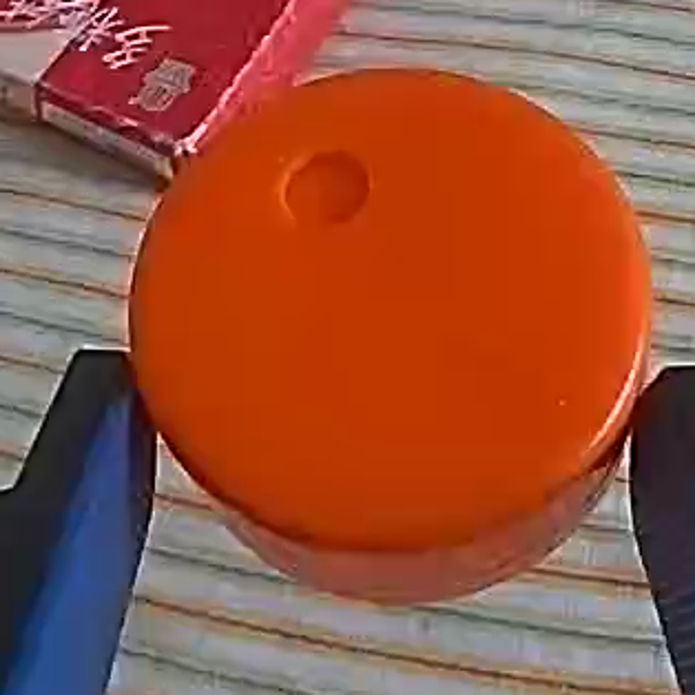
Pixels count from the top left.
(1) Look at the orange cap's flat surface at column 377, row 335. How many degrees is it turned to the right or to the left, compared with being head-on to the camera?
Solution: Left by 5°
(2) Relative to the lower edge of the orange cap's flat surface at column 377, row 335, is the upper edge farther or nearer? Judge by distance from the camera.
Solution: Farther
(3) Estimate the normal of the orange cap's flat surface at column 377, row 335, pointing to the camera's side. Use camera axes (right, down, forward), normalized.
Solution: (-0.10, -0.30, -0.95)
